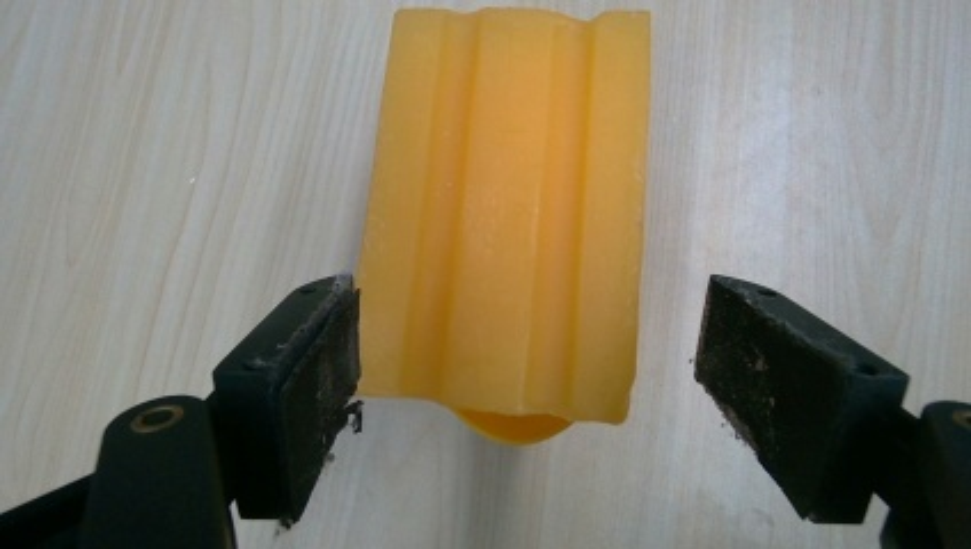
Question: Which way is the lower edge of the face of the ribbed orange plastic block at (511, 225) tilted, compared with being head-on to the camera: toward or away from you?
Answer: toward

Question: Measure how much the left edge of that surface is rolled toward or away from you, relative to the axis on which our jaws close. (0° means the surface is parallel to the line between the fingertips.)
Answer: 6 degrees away

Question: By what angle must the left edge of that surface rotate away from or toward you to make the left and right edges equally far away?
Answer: turn it 3 degrees toward me

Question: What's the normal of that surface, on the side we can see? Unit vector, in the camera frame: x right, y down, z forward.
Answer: [-0.10, -0.14, -0.99]

